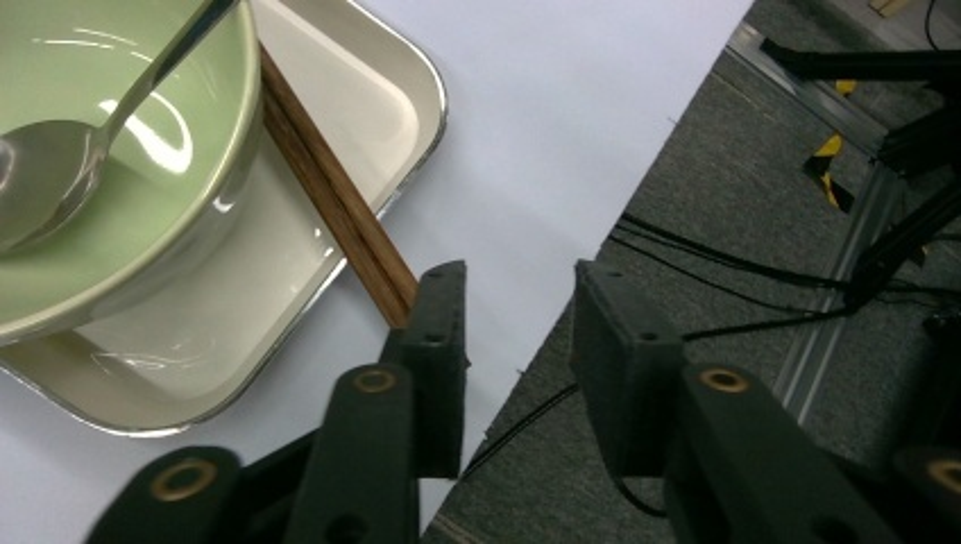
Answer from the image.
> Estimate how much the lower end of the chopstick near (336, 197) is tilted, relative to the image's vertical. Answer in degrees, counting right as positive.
32
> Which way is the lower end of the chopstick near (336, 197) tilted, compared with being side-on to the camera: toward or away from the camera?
toward the camera
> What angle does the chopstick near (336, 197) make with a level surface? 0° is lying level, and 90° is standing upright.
2 deg
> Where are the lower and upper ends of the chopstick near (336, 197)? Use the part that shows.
(413, 320) and (246, 53)
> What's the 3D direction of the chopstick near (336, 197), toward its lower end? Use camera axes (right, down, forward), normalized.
x=0.54, y=0.83, z=-0.10
